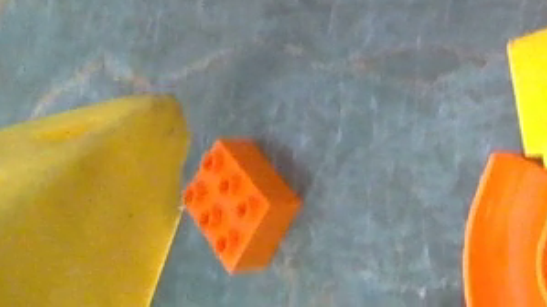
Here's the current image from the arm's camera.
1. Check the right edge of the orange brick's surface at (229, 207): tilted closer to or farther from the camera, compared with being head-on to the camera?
Closer to the camera
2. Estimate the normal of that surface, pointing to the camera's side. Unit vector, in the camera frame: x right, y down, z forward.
[-0.72, -0.04, -0.69]
